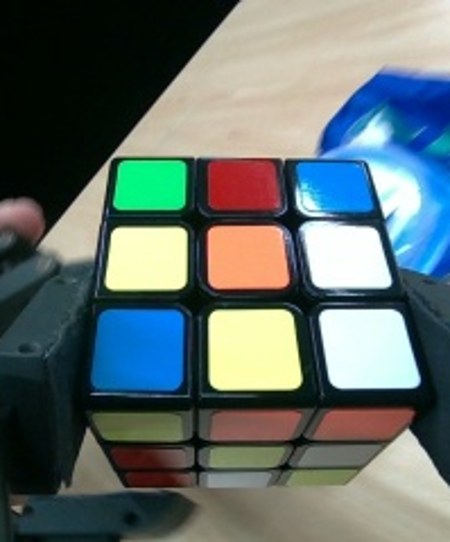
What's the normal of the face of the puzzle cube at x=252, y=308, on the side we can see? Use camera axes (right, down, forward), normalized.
[0.07, -0.56, -0.83]
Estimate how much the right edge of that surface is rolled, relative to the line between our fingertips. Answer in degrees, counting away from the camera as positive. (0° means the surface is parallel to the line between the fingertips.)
1
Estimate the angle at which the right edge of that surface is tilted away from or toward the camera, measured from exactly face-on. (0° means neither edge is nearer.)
Away from the camera by 8 degrees
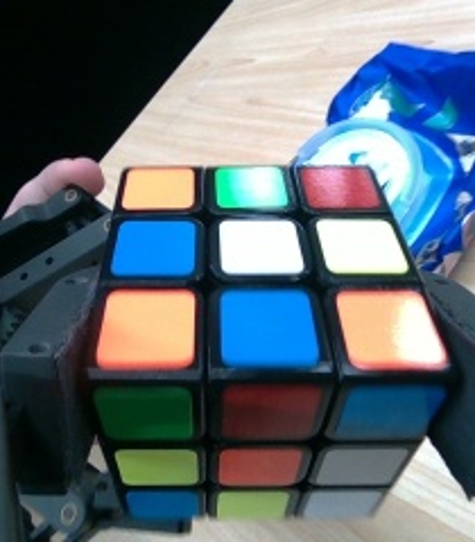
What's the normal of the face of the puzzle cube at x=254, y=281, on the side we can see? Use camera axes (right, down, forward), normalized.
[0.06, -0.68, -0.73]
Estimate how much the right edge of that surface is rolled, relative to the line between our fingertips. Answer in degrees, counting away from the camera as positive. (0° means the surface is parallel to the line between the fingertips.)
1
